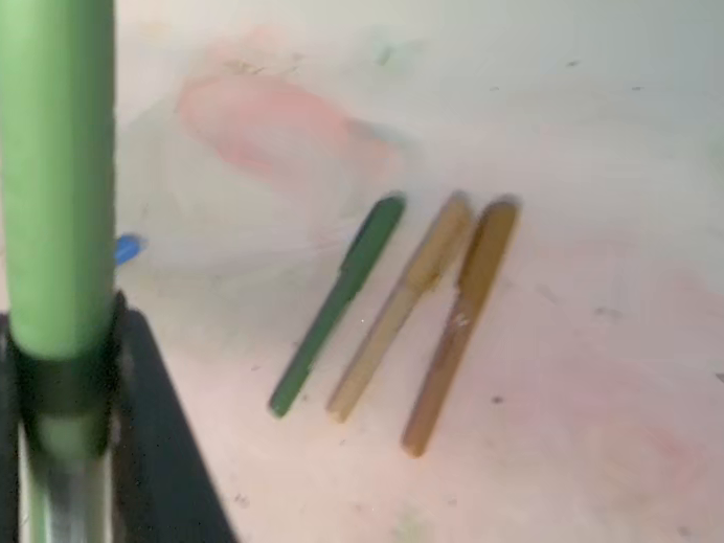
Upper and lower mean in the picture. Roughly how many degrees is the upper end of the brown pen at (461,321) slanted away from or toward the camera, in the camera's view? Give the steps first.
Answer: Ends: upper (508,196); lower (410,454)
Axis, lower to upper (right, down, forward): (0.45, -0.87, 0.21)
Result: away from the camera by 13°
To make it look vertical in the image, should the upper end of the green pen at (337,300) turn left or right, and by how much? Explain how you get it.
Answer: Ends: upper (396,192); lower (274,413)
Result: turn it left by 29°
